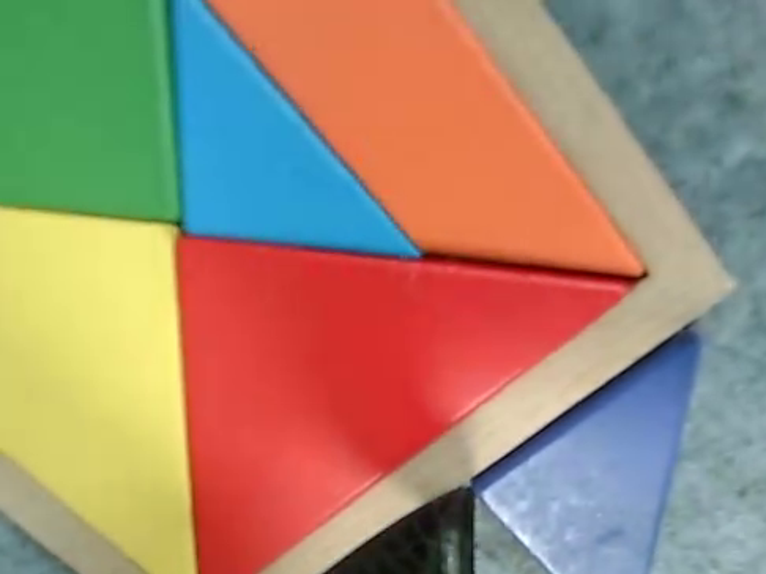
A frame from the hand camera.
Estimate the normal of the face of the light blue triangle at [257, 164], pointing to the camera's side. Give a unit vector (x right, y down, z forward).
(-0.14, 0.22, -0.96)
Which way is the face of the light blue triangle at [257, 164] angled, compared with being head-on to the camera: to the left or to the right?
Left.
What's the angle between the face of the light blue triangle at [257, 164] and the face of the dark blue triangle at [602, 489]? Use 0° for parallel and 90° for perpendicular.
1 deg.
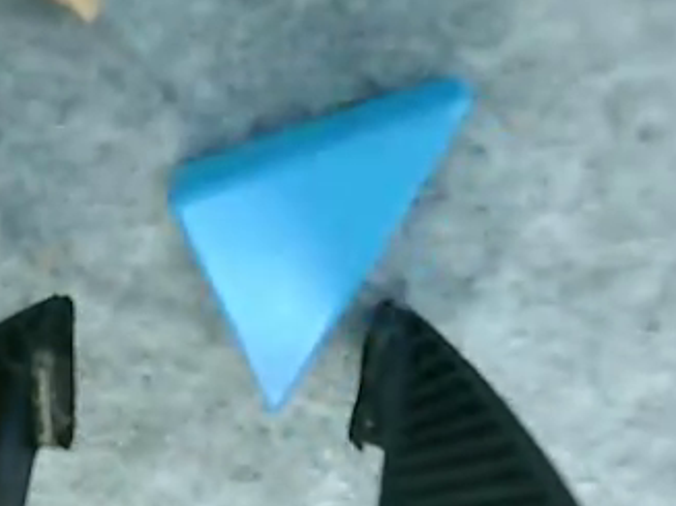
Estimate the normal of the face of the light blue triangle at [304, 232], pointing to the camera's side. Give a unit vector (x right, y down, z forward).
(0.07, 0.52, -0.85)
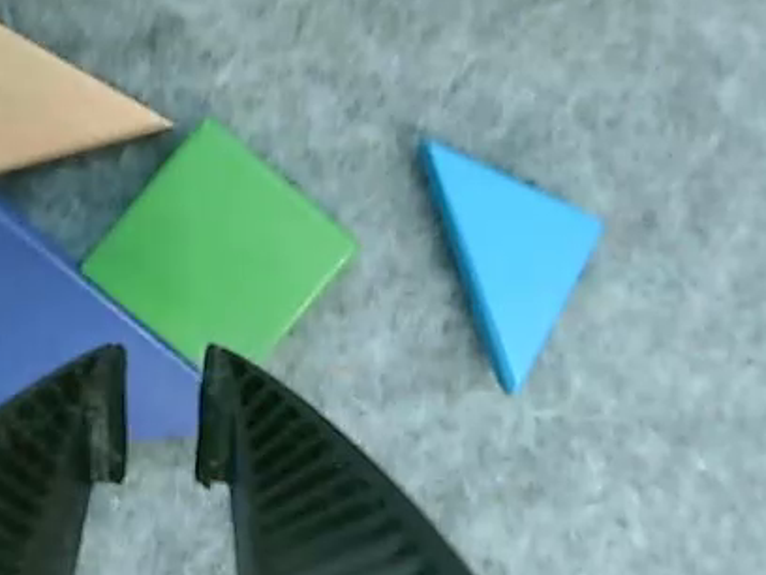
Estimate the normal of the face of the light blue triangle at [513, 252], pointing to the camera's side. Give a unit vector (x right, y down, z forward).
(0.24, 0.17, -0.96)
